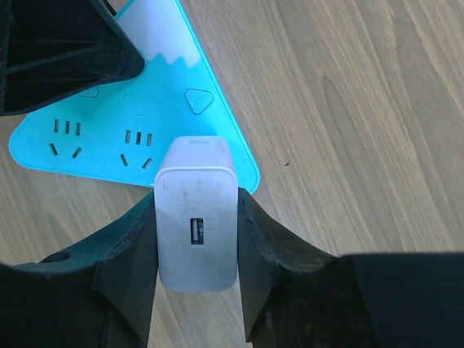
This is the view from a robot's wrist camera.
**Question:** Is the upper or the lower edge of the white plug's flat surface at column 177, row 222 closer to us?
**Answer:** the upper edge

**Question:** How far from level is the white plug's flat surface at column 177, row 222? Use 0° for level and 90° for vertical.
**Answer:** 10 deg

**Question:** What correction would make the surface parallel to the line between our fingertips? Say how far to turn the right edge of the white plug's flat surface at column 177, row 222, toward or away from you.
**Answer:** turn it 2 deg toward me

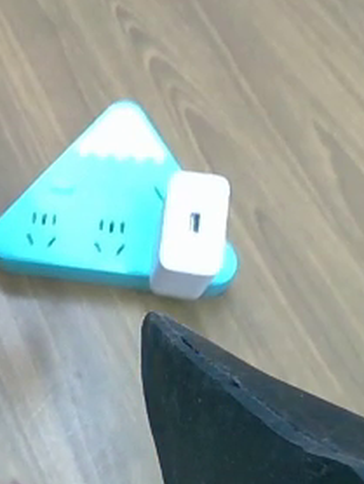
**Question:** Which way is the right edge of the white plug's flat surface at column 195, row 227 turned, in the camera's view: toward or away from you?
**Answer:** away from me

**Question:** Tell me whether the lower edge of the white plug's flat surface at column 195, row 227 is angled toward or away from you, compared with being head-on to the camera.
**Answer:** toward me

